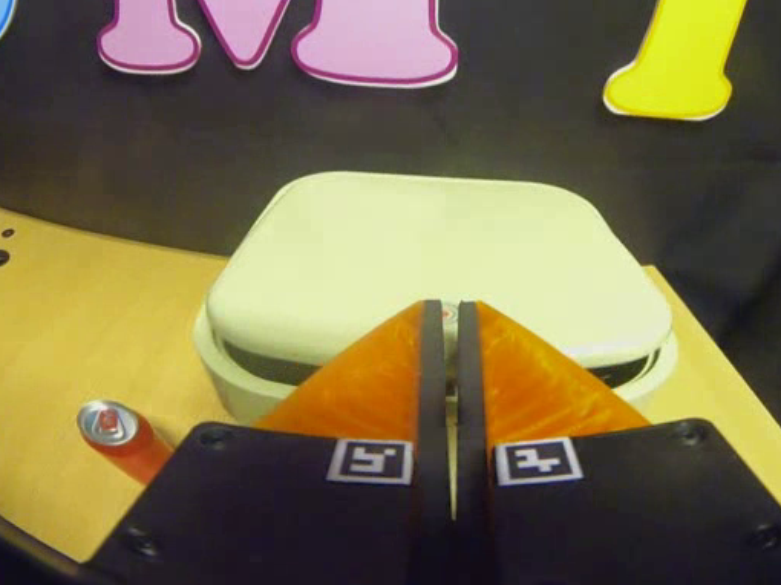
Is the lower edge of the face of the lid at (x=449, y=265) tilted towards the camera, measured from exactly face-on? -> yes
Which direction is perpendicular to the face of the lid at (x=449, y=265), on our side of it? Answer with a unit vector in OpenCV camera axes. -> x=0.07, y=-0.81, z=-0.58
